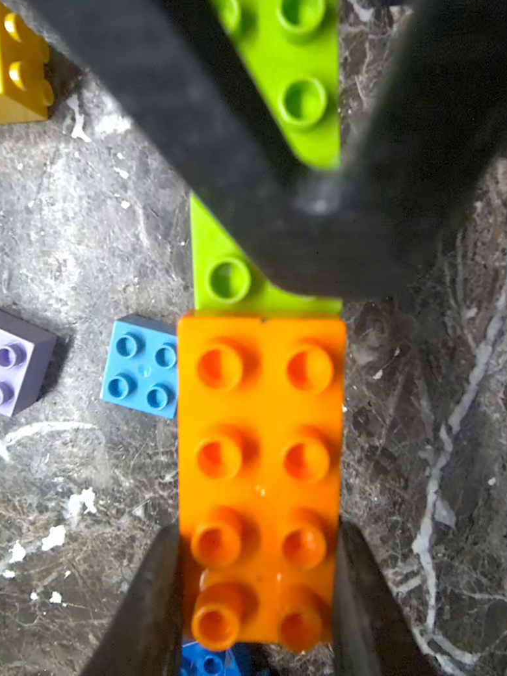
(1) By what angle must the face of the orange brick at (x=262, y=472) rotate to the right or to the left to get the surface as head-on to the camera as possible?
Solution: Turn it to the left by 1°
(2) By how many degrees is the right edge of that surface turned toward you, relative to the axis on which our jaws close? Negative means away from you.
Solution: 0
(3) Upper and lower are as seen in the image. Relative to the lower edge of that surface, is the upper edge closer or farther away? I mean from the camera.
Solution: Closer
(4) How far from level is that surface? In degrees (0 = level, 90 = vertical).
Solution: 3°
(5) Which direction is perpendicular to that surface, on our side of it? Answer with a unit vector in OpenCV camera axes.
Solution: [0.00, 0.19, -0.98]
